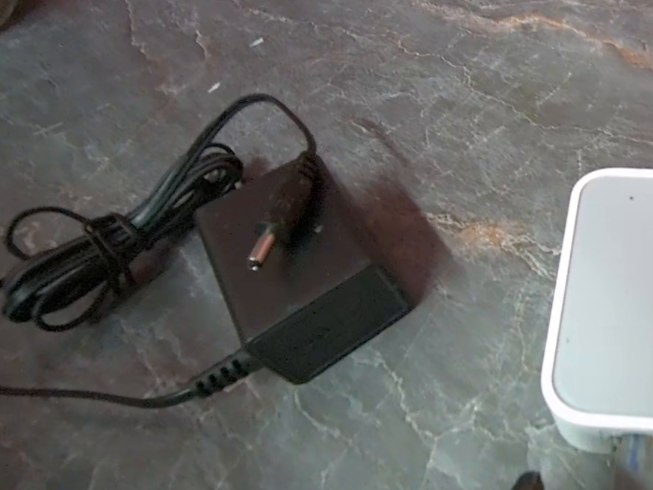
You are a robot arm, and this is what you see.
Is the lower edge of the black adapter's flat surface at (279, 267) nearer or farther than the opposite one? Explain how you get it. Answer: Normal (right, down, forward): [-0.44, -0.55, -0.70]
Result: nearer
